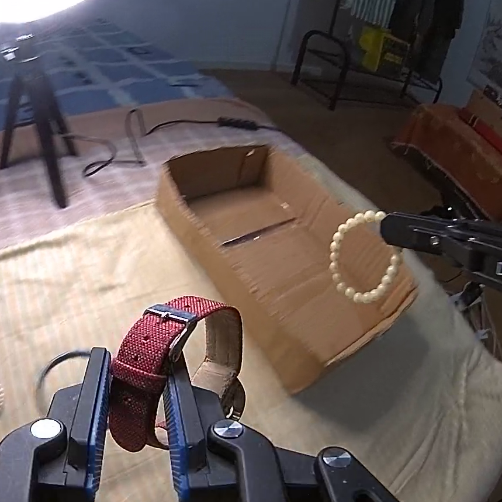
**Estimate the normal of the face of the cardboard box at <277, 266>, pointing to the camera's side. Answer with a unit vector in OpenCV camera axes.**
x=0.29, y=-0.68, z=-0.68

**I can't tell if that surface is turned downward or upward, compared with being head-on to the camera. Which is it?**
upward

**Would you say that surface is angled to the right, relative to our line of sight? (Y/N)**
Y

